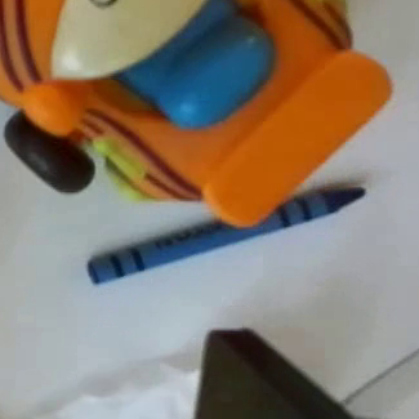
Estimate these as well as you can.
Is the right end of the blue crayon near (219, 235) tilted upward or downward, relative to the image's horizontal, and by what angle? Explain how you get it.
Ends: right (366, 193); left (87, 272)
Result: 16 deg up.

